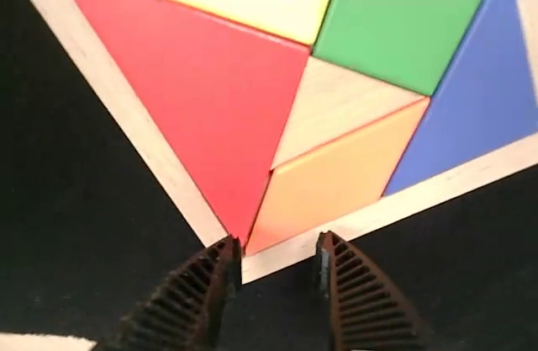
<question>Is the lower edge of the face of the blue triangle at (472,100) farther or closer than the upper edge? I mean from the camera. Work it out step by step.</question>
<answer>Normal (right, down, forward): [0.01, 0.41, -0.91]
Result: Farther</answer>
